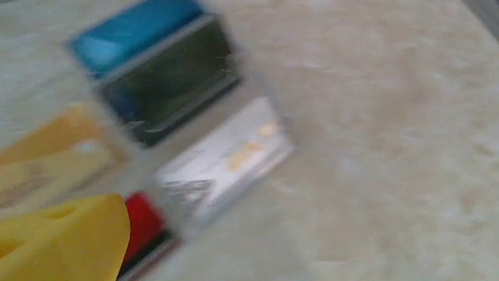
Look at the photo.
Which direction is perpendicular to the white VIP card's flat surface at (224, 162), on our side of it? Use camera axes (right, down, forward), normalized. [0.41, 0.31, -0.86]
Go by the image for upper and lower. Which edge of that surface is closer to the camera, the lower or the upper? upper
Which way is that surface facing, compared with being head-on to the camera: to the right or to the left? right
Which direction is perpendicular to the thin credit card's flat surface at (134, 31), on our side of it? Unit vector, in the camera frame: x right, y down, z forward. [0.22, 0.07, -0.97]
